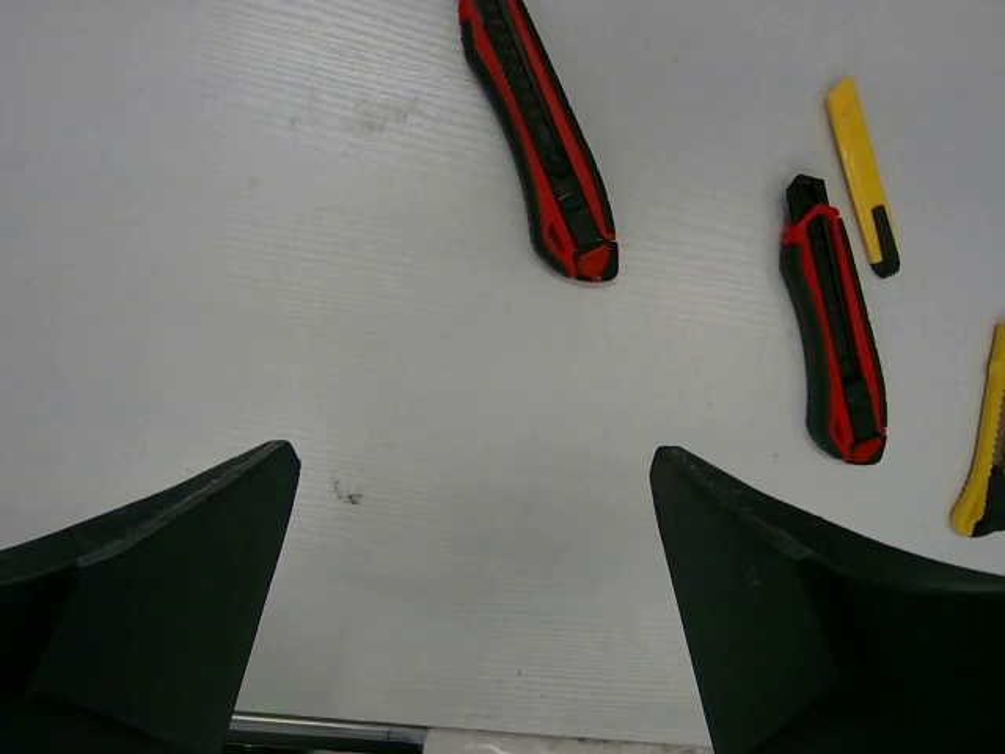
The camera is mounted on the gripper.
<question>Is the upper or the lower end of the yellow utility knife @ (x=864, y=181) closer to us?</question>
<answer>Upper</answer>
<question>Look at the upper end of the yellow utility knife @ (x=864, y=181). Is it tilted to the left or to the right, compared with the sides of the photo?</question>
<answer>Left</answer>
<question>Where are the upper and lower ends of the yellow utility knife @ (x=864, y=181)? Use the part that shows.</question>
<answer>(x=837, y=82) and (x=890, y=276)</answer>
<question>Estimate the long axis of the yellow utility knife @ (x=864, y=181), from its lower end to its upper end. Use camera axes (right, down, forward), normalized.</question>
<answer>x=-0.41, y=-0.88, z=-0.25</answer>
